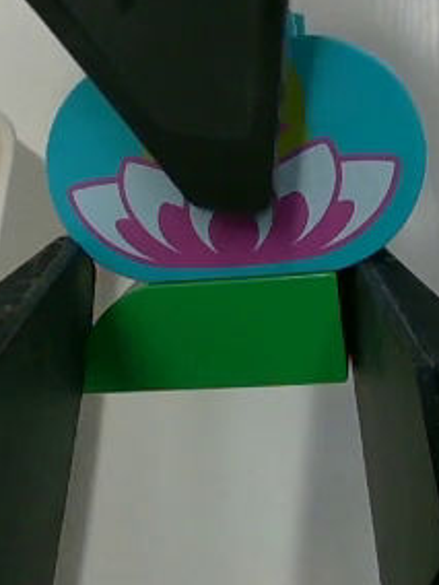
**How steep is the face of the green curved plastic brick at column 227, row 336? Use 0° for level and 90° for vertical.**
26 degrees.

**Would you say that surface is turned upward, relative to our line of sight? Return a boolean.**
False

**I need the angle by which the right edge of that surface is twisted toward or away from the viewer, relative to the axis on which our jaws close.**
7 degrees toward.

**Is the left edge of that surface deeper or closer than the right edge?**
Deeper.

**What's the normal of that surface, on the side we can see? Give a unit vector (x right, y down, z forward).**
x=-0.16, y=0.32, z=-0.93

